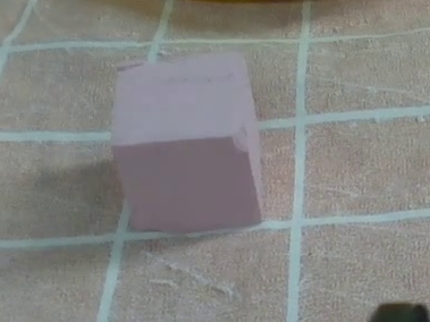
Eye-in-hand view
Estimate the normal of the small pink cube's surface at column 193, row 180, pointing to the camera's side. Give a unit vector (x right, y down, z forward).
[-0.06, 0.70, -0.71]
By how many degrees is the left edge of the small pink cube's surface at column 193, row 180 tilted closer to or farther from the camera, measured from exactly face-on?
farther by 6 deg
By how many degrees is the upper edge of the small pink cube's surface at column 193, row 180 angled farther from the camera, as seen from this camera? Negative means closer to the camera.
-46
